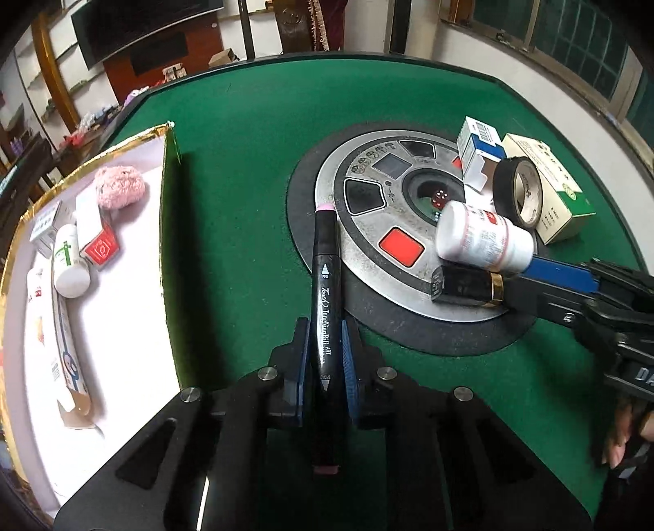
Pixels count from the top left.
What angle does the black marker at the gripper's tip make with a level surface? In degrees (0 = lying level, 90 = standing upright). 2°.
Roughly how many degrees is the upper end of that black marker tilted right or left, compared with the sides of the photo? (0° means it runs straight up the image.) 1° left.
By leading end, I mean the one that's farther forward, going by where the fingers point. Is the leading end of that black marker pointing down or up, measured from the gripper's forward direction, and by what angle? 44° up.
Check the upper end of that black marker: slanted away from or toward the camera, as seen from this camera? Away.
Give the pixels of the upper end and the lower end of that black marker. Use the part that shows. (x=324, y=204) and (x=329, y=474)
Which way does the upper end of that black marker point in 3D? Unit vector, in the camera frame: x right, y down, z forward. (-0.02, -0.86, 0.51)
